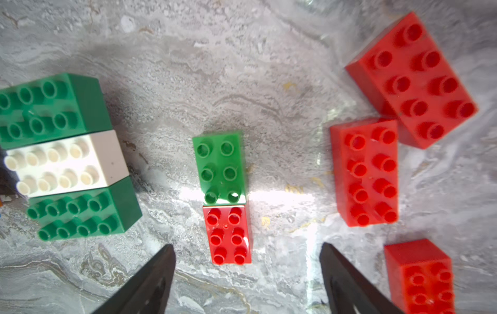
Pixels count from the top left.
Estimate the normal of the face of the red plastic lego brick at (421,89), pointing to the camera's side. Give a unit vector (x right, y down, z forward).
(-0.11, 0.27, -0.96)
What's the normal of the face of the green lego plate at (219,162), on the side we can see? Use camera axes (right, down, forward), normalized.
(-0.09, 0.26, -0.96)
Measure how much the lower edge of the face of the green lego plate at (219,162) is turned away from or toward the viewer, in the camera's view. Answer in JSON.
{"direction": "away", "degrees": 17}
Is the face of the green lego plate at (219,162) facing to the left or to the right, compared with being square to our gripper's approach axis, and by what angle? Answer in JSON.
{"direction": "left", "degrees": 6}
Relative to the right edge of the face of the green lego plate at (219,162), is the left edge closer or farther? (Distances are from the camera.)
farther
